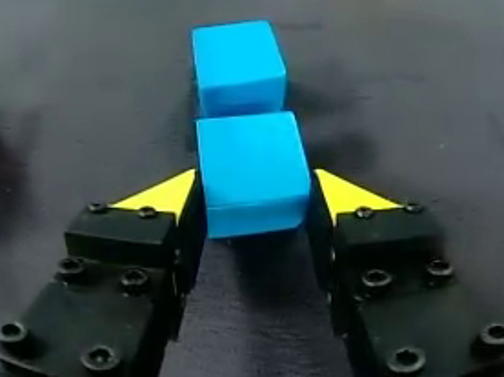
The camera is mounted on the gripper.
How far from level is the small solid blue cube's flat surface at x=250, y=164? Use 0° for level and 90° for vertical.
1 degree
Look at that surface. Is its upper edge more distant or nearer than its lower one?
more distant
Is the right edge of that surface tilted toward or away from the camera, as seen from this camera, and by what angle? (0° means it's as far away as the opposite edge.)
1 degree away from the camera
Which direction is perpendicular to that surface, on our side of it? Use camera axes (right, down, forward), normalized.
x=0.02, y=-0.44, z=-0.90
